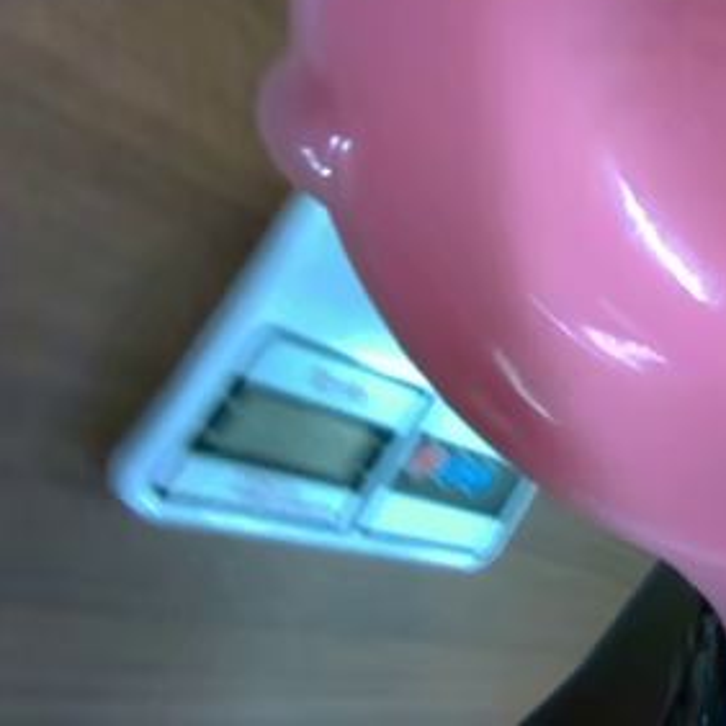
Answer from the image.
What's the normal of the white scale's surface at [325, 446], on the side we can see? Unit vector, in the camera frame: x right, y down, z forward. x=0.50, y=0.38, z=-0.78
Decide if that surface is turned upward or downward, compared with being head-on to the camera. down
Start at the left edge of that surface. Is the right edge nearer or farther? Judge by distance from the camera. farther
